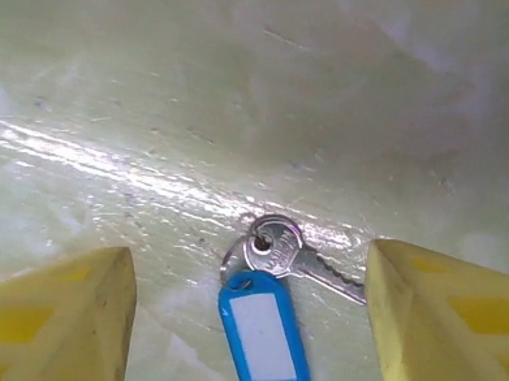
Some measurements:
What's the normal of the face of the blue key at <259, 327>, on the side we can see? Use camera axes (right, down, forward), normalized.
[-0.11, 0.36, -0.93]
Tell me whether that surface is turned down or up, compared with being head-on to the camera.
Down.
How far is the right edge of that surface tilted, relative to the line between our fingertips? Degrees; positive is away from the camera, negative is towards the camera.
-7
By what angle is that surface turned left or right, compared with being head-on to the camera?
7 deg left.
